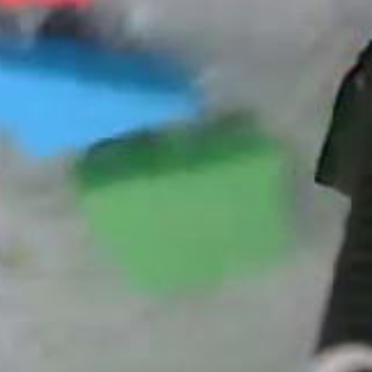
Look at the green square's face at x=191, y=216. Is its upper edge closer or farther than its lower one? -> closer
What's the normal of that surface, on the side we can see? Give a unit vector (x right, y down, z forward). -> (0.15, 0.83, -0.54)
